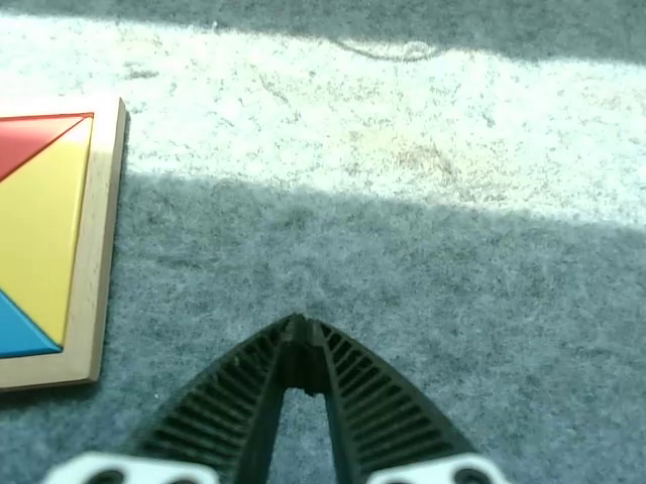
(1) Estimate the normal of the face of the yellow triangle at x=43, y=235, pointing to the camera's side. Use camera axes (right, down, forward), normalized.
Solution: [0.04, -0.42, -0.91]
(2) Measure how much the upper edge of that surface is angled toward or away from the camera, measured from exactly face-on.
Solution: 28 degrees away.
